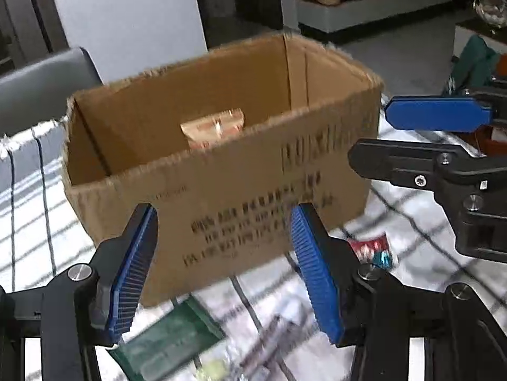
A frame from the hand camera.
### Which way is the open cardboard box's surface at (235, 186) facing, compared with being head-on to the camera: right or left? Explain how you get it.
Normal (right, down, forward): [0.41, 0.63, -0.66]
Result: right

